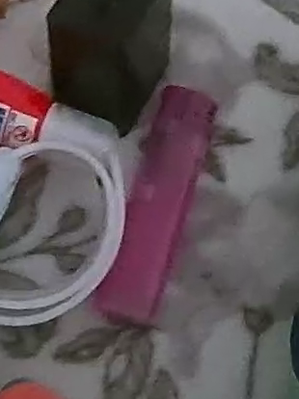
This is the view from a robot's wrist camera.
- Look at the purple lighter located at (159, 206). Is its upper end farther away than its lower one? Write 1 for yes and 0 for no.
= 1
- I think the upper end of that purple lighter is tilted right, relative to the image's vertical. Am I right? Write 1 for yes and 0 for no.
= 1
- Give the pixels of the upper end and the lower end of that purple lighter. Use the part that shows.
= (191, 88) and (125, 324)
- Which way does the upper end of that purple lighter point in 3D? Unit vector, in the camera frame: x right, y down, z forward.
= x=0.26, y=-0.90, z=0.34
